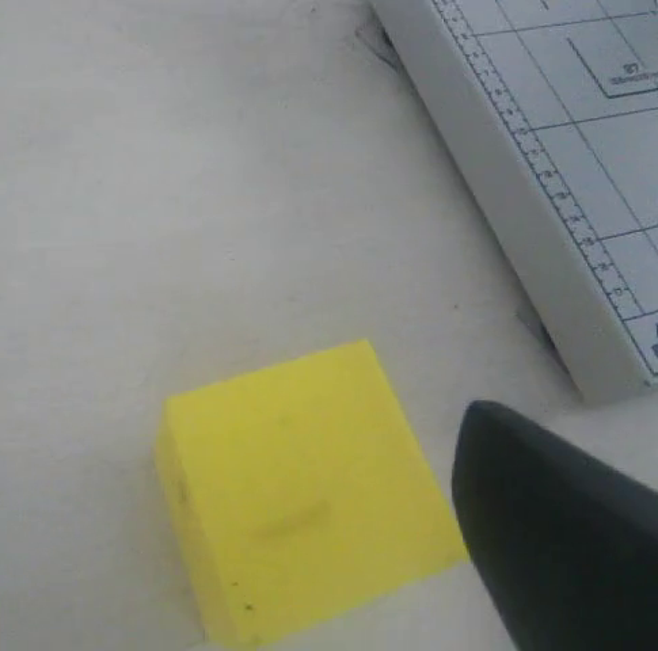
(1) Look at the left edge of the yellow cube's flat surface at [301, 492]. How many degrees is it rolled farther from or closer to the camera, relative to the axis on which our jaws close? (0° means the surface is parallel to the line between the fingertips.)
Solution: Closer by 4 degrees.
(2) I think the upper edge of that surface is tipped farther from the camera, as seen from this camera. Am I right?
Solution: Yep.
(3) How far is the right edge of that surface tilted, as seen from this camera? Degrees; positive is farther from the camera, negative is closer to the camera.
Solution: 13
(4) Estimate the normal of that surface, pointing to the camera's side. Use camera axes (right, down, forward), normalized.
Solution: (0.26, -0.42, -0.87)
